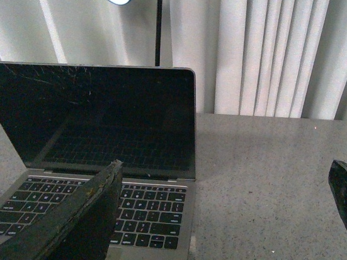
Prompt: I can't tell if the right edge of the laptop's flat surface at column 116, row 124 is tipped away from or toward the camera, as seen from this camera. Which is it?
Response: Toward the camera.

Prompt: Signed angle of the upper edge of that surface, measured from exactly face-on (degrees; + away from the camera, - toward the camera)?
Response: -42

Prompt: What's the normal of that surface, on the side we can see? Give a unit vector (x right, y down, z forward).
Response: [-0.16, 0.65, -0.74]

